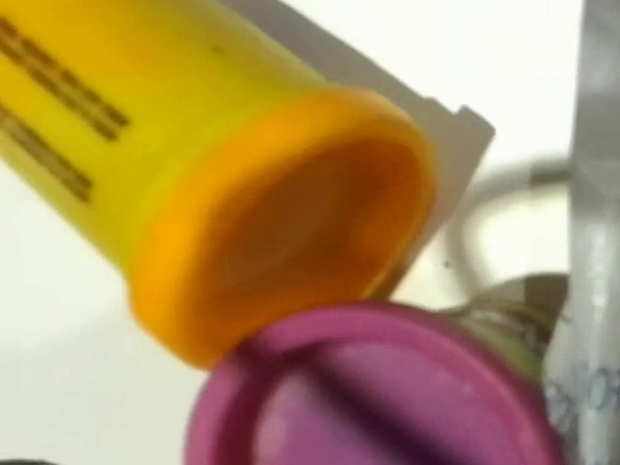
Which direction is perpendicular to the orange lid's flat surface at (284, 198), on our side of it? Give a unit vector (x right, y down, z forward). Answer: x=0.60, y=0.64, z=-0.48
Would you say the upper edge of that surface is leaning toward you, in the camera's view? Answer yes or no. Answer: yes
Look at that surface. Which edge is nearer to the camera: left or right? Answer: the left edge
